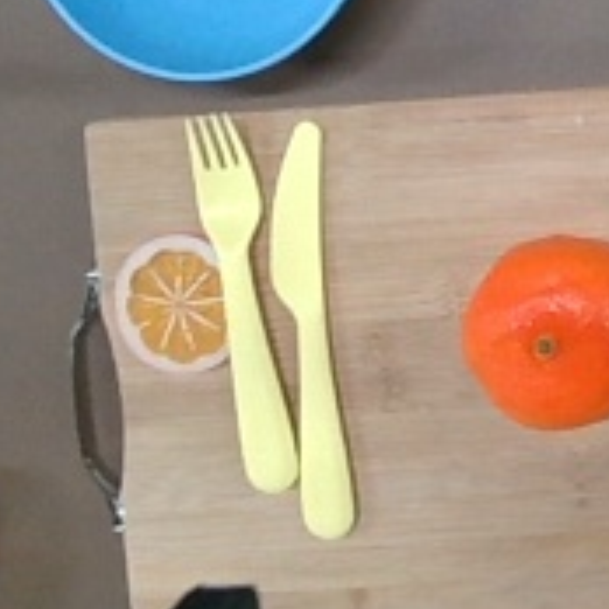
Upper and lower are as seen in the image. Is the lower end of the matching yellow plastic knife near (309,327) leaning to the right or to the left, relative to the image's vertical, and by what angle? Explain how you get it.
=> Ends: lower (333,538); upper (287,122)
Result: 6° right
